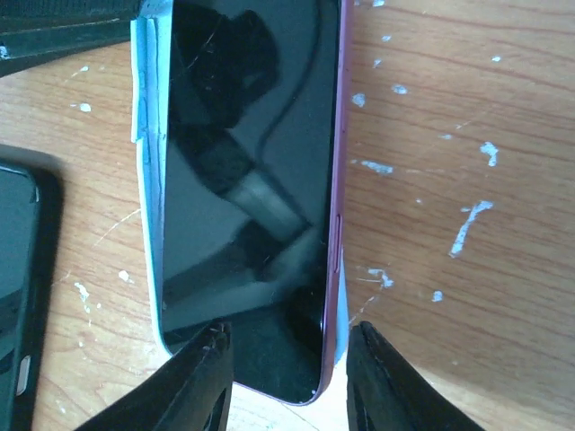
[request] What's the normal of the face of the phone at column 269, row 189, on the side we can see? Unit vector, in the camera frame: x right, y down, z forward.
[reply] (-0.39, 0.01, -0.92)
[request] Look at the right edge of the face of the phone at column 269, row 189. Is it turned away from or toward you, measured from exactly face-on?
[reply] toward
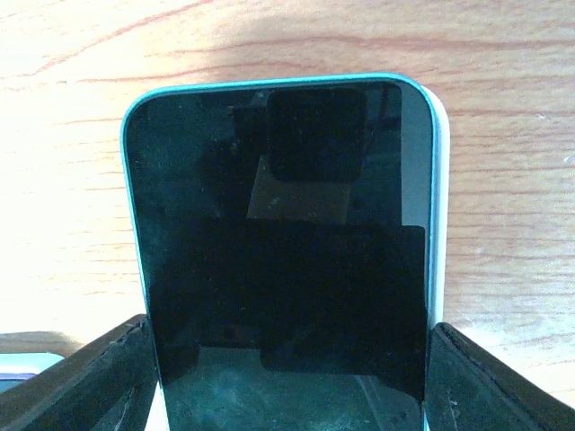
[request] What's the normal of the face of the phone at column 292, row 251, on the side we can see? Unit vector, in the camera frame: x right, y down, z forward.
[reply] (-0.07, 0.18, -0.98)
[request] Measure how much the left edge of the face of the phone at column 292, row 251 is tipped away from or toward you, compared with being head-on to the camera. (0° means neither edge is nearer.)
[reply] away by 4 degrees
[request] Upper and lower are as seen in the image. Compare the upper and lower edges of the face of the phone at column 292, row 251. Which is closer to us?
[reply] upper
